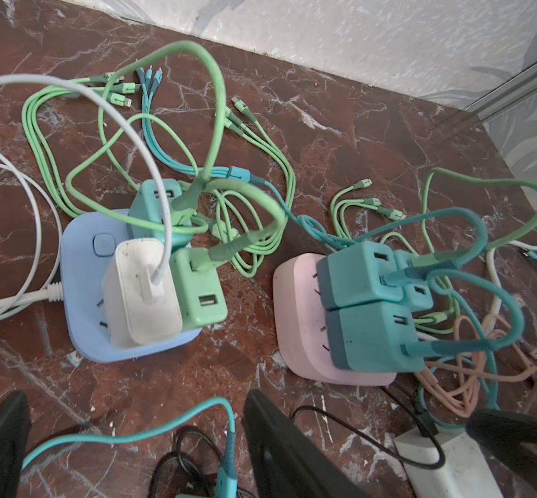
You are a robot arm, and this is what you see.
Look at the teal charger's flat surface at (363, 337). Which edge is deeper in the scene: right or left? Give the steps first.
Normal (right, down, forward): (-0.78, -0.19, -0.60)
Result: left
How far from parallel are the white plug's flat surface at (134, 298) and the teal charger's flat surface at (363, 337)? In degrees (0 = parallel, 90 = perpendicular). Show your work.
Normal (right, down, forward): (0.60, -0.33, -0.73)
Other normal: (-0.78, -0.19, -0.60)
Result: 88 degrees
